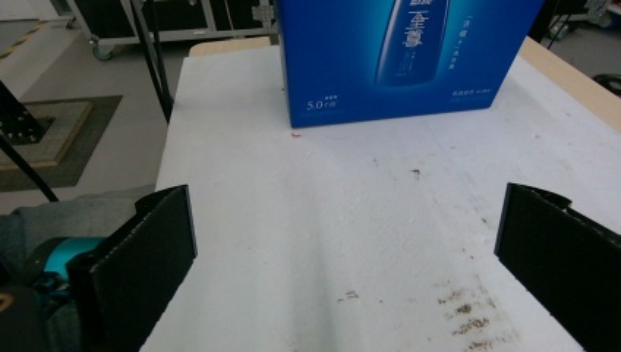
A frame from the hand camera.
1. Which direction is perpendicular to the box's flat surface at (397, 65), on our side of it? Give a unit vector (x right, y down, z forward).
(0.14, 0.73, -0.67)
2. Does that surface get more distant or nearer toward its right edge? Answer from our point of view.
more distant
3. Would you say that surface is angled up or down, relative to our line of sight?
down
